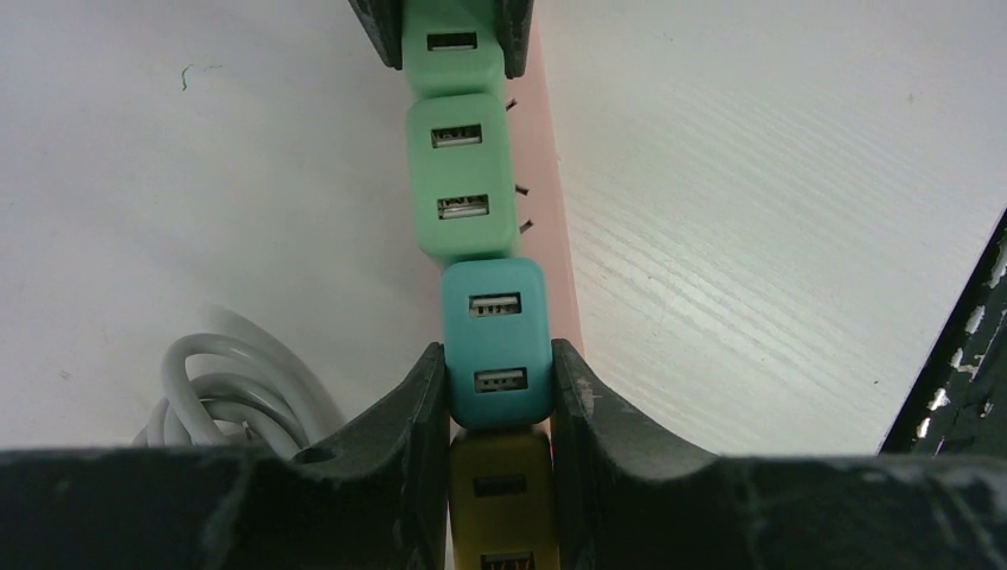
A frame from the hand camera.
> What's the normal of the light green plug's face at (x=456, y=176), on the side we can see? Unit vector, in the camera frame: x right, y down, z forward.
x=-0.02, y=-0.10, z=-1.00
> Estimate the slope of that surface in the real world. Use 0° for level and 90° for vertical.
1 deg
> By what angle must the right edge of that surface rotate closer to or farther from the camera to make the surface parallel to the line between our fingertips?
0 deg
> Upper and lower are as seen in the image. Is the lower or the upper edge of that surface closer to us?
Lower
